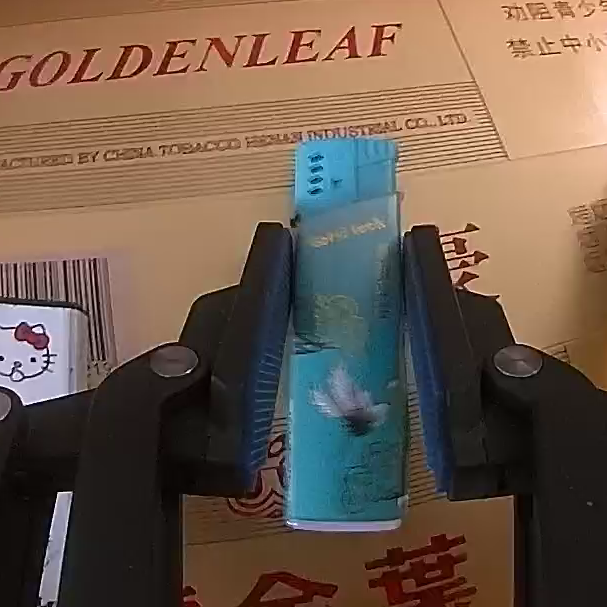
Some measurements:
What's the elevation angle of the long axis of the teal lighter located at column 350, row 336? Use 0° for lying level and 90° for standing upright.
4 deg.
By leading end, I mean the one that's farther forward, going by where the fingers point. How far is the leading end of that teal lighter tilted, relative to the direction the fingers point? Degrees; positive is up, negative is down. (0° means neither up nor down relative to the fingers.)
43
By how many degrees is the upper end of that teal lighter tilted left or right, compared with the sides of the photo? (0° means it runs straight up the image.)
0 deg.
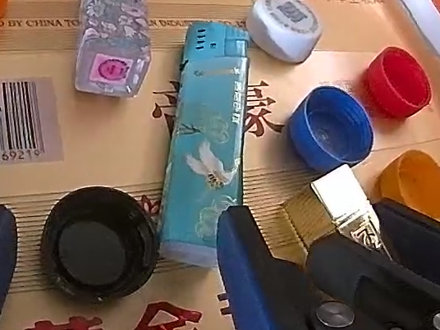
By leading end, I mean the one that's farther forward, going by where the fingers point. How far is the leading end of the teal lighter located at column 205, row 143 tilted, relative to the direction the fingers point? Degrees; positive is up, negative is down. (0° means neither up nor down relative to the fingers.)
38
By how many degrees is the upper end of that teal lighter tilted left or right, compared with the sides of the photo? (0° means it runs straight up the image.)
Right by 10 deg.
